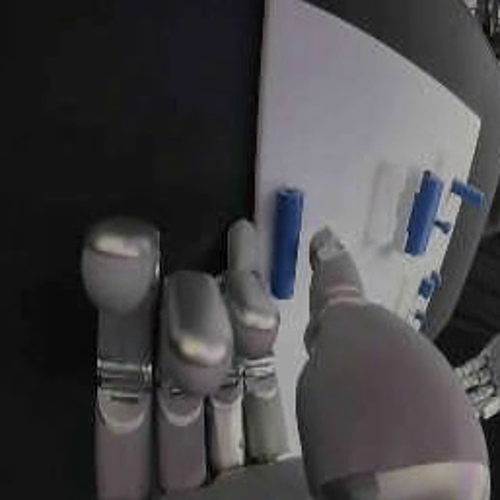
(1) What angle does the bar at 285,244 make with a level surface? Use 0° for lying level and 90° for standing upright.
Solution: 2°
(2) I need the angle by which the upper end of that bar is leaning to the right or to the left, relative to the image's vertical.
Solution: right by 5°
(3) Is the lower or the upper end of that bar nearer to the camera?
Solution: upper
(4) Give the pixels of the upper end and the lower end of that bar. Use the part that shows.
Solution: 289,188 and 280,300
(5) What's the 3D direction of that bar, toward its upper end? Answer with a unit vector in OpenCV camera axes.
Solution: [0.03, -0.90, -0.43]
